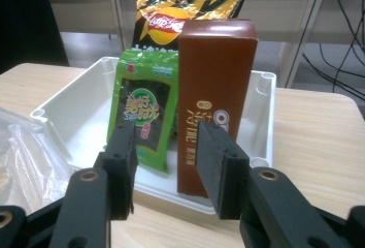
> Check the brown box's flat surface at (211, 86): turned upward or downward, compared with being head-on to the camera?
Downward
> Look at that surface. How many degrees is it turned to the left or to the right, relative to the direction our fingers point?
18 degrees to the left
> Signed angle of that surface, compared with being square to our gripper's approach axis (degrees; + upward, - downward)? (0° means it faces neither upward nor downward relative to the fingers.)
-22
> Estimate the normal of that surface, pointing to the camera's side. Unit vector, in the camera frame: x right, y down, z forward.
(-0.16, 0.61, -0.78)
